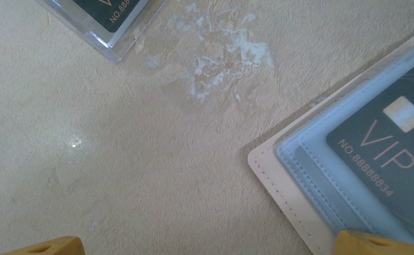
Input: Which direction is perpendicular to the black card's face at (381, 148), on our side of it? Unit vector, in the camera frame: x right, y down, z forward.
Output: (-0.23, -0.24, -0.94)
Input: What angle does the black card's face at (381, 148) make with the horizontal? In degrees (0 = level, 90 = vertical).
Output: 1°
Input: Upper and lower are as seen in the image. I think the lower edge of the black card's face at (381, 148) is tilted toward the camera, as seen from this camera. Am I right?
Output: Yes
